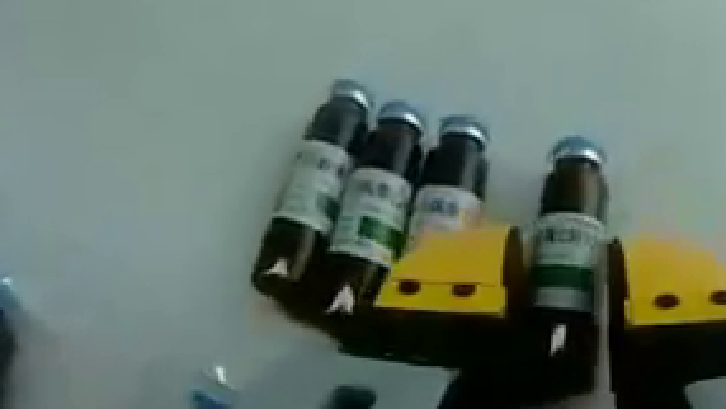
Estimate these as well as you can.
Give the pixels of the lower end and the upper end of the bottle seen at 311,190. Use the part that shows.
272,297 and 356,83
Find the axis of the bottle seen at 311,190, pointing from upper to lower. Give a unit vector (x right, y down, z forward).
[-0.31, 0.86, -0.42]
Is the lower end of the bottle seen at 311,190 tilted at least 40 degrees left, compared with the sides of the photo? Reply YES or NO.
NO
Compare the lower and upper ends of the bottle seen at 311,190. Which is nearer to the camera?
lower
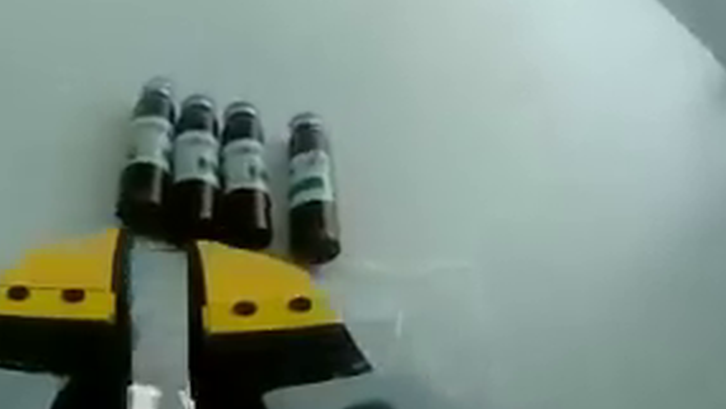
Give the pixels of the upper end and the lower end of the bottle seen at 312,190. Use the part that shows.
307,114 and 315,265
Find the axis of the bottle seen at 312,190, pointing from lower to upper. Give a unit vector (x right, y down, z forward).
[-0.12, -0.80, 0.58]
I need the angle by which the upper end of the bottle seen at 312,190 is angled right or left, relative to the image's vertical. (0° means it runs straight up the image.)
left by 3 degrees
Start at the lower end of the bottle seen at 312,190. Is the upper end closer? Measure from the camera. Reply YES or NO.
NO
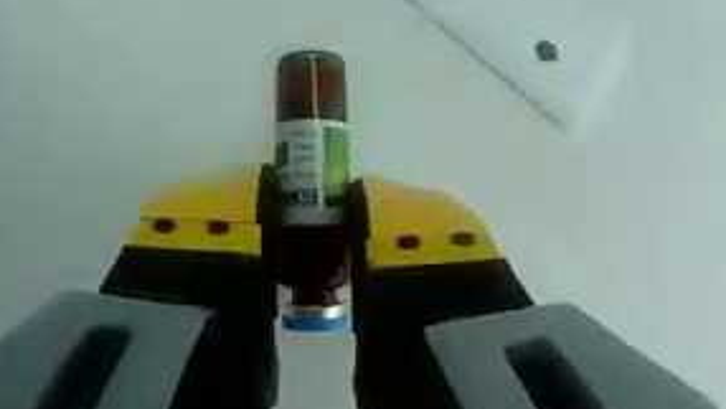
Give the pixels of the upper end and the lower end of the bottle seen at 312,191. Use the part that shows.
311,52 and 314,329
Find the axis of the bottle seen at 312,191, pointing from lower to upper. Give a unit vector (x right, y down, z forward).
[-0.03, -1.00, 0.02]
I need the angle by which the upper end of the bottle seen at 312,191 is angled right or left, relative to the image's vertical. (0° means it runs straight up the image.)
0 degrees
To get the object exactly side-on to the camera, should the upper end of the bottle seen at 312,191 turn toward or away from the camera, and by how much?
turn it toward the camera by 3 degrees
